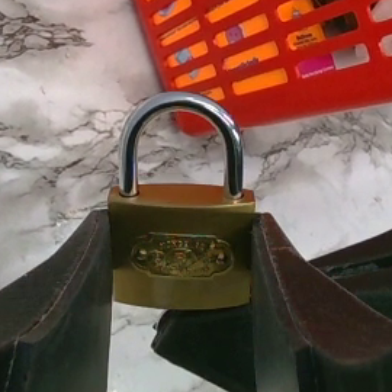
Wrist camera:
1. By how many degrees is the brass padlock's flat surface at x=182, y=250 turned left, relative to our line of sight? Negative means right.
5
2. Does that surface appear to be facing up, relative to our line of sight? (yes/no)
no
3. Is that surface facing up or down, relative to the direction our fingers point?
up
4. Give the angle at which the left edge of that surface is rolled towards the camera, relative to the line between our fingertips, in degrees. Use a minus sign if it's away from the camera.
-2
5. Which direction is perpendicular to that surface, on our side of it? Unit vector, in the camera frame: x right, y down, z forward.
x=-0.06, y=0.45, z=-0.89
